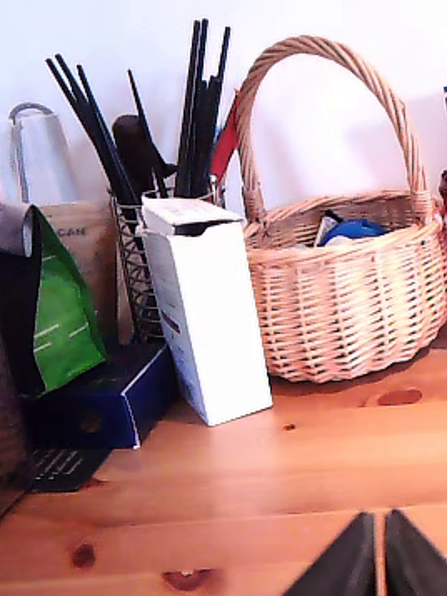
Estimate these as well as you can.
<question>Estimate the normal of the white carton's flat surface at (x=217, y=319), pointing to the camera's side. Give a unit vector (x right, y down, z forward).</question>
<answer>x=0.32, y=0.27, z=-0.91</answer>
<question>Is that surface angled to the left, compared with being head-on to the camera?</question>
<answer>no</answer>
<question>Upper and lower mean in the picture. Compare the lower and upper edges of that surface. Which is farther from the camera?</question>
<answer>lower</answer>
